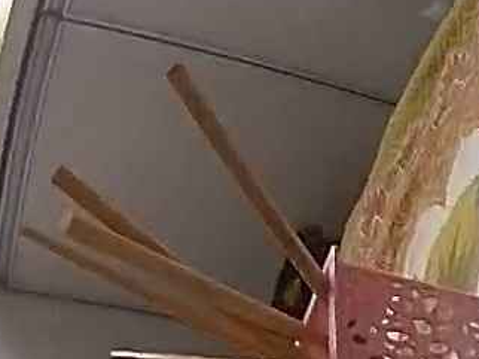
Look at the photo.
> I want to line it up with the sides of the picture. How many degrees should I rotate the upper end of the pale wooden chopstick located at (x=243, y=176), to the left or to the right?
Turn it 34° right
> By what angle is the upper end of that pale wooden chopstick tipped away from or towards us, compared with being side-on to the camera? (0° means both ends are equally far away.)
2° away
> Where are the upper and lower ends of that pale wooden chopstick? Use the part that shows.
(x=172, y=66) and (x=318, y=284)
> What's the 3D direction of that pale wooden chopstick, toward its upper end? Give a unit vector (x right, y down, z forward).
x=-0.60, y=-0.80, z=0.04
